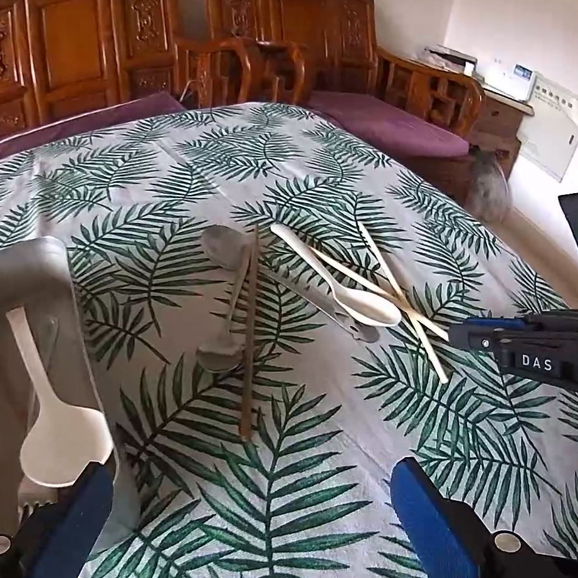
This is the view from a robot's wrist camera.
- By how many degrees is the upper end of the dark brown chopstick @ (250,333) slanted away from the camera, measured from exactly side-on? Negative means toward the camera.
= 43
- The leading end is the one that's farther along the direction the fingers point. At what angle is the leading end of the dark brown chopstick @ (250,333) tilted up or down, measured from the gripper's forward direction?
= up by 40 degrees
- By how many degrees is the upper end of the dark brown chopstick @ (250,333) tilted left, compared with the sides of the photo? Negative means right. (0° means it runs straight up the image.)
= -3
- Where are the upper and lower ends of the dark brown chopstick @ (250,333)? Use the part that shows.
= (255,226) and (245,440)
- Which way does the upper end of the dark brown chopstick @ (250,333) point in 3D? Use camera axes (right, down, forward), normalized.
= [-0.03, -0.70, 0.71]
